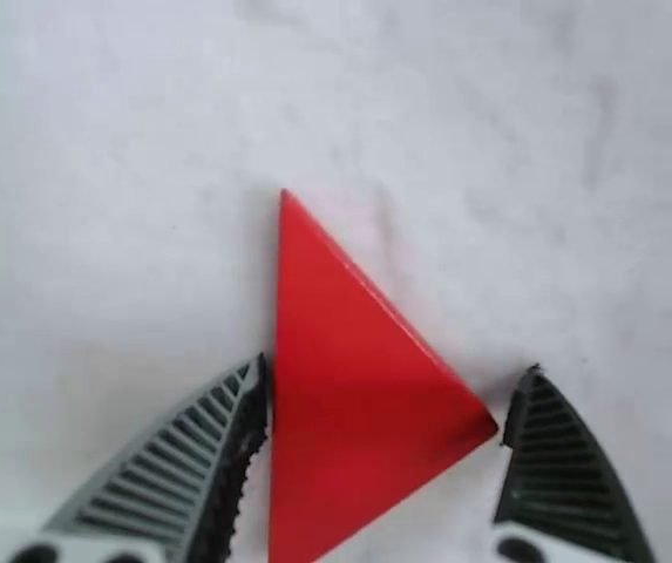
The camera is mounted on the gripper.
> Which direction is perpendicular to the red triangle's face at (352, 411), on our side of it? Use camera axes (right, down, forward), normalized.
(0.01, 0.35, -0.94)
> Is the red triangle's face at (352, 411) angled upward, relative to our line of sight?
no
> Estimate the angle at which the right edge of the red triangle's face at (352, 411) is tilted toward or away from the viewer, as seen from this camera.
2° away
